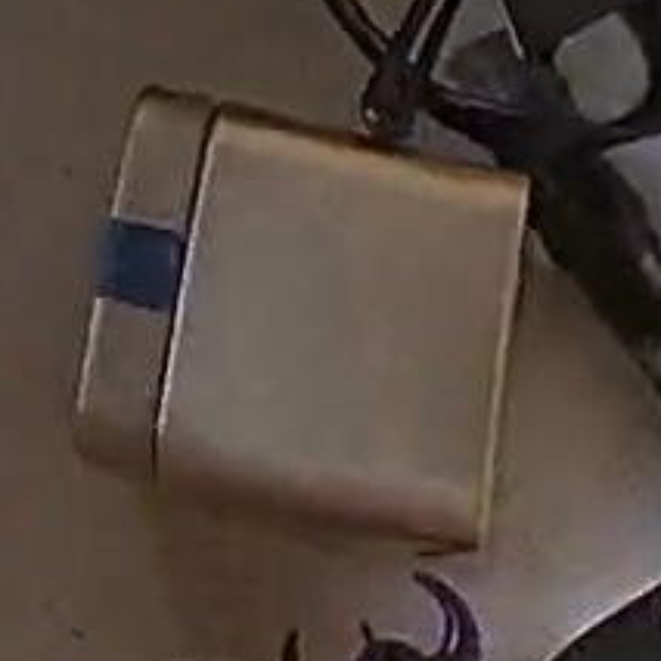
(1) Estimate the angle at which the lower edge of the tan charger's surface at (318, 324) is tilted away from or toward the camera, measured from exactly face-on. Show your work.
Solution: Normal (right, down, forward): (-0.10, -0.19, -0.98)
Result: toward the camera by 11°
